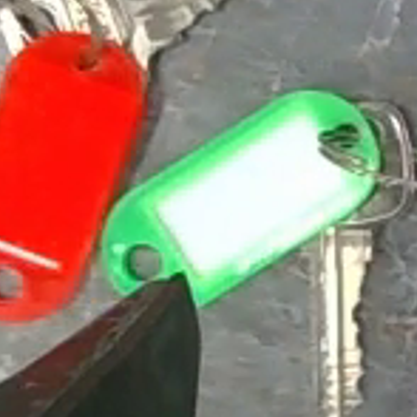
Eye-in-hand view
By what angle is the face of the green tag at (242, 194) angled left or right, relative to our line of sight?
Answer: left by 9 degrees
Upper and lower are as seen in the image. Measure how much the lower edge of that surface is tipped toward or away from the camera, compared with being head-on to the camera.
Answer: away by 6 degrees
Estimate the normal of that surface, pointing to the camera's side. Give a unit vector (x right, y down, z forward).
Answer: (-0.18, 0.11, -0.98)
